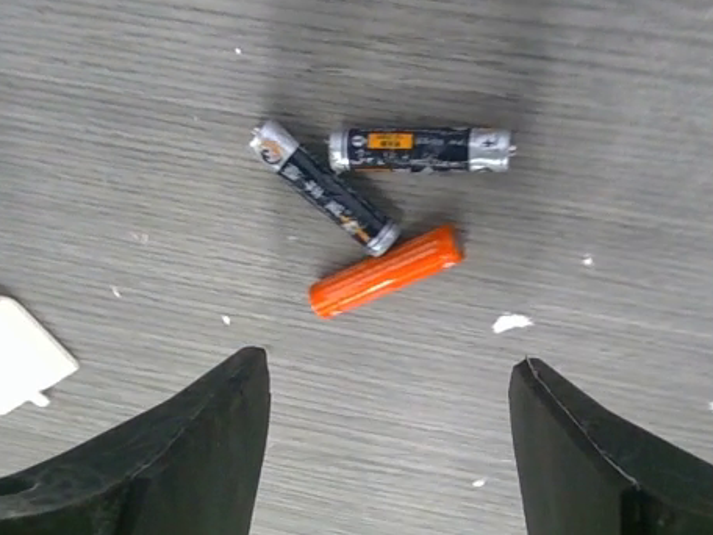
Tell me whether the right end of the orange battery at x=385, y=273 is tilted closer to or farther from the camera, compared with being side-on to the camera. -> closer
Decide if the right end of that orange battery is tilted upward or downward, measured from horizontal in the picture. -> up
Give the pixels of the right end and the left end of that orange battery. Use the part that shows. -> x=459, y=242 and x=311, y=305
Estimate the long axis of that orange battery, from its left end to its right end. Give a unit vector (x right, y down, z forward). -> (0.86, -0.37, -0.36)
